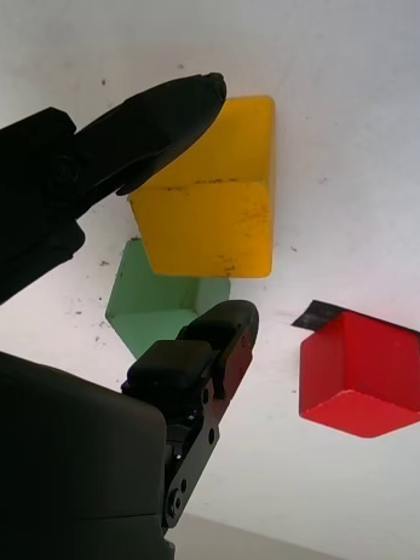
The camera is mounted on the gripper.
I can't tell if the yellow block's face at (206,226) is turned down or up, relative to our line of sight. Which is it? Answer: down
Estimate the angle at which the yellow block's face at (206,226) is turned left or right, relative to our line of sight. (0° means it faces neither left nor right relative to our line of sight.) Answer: 14° left
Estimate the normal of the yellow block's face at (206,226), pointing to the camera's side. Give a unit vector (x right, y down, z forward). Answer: [-0.17, 0.75, -0.64]
